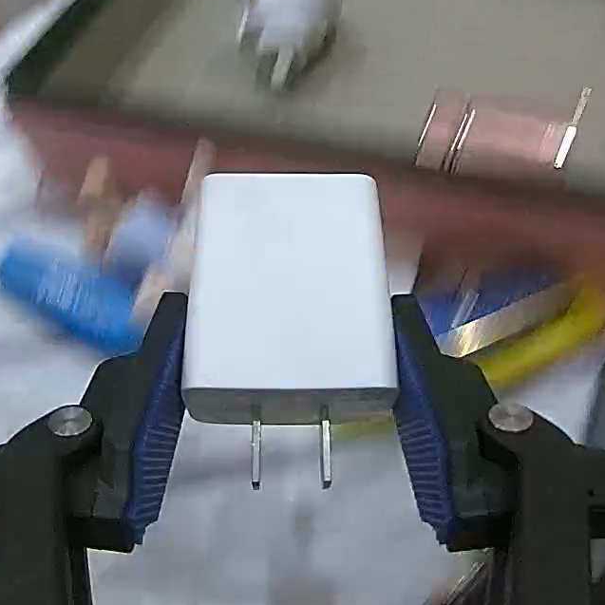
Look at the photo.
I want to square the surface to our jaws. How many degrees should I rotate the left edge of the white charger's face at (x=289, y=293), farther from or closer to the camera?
turn it closer to the camera by 3°
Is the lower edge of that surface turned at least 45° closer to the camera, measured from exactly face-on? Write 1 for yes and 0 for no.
0
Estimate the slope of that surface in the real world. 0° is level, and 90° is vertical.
4°
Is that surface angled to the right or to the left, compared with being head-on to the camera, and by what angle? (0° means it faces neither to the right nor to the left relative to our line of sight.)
left by 2°
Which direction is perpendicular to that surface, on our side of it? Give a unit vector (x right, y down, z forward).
[-0.02, -0.45, -0.89]
